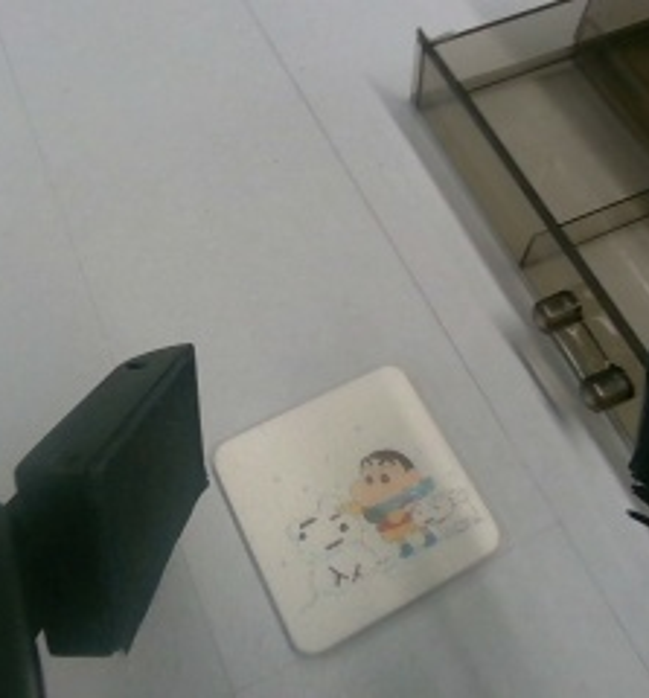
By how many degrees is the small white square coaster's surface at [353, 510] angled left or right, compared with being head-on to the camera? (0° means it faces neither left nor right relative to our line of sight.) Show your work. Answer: Normal (right, down, forward): [-0.04, -0.45, -0.89]
Result: 0°
